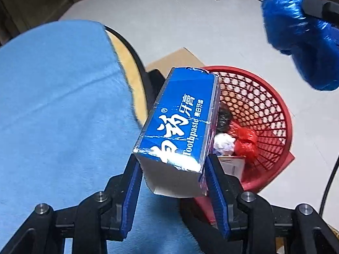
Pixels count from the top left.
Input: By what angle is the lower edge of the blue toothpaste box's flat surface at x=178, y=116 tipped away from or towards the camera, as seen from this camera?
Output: 43 degrees towards the camera.
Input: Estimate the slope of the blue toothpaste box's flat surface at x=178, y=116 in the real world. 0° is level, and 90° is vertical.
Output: 13 degrees.
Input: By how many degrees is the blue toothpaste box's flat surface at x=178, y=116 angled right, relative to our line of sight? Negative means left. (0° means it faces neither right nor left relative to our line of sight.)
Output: 3
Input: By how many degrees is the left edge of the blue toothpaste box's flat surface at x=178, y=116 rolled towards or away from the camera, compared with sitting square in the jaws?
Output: 0 degrees.
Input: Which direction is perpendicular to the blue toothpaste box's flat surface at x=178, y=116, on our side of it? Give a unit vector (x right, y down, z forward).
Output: x=0.00, y=-0.64, z=-0.77
